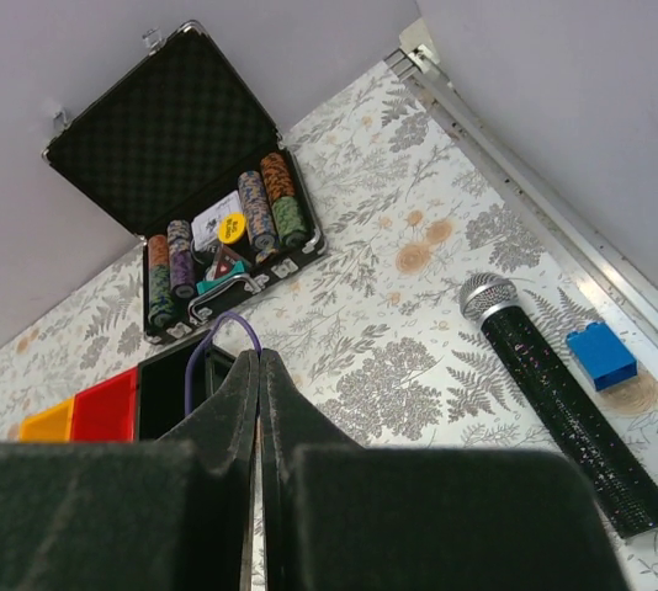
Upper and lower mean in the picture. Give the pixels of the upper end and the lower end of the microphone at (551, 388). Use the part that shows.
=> (469, 278) and (656, 528)
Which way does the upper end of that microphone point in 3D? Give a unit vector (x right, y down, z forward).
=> (-0.34, -0.72, 0.61)
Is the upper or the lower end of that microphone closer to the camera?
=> The lower end
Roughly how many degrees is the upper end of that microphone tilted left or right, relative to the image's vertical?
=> 37 degrees left
